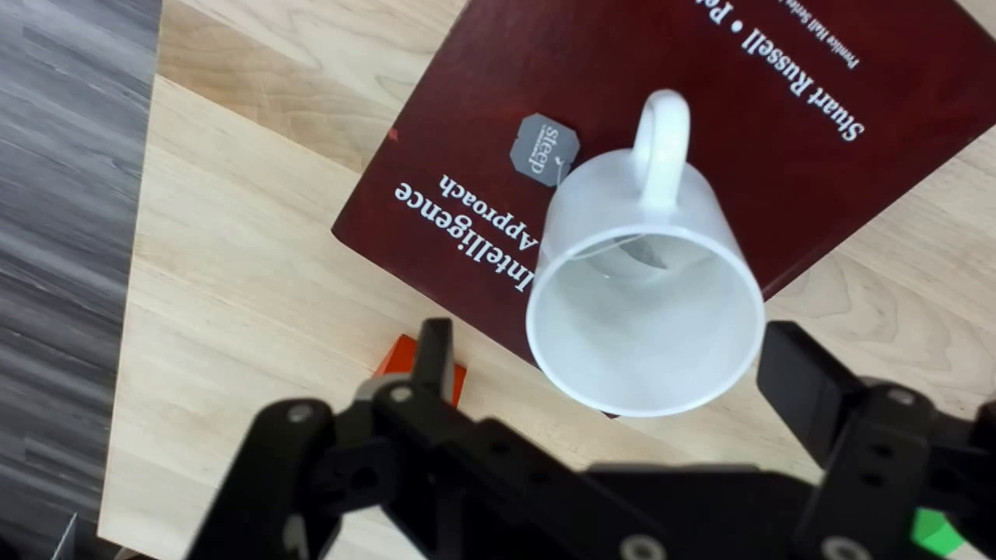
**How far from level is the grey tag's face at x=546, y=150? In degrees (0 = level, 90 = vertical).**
2 deg

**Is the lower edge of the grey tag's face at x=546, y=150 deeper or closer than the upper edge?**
deeper

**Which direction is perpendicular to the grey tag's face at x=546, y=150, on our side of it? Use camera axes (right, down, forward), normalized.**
x=-0.15, y=0.50, z=-0.86

